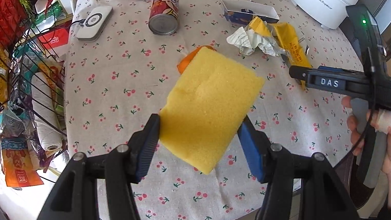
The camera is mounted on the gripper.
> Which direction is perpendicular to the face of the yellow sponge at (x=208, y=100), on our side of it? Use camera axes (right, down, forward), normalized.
(-0.15, -0.16, -0.98)
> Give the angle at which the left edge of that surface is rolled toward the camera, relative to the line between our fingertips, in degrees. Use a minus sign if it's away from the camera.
-8
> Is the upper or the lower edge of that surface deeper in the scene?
Upper
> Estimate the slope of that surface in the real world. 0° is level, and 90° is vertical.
13°
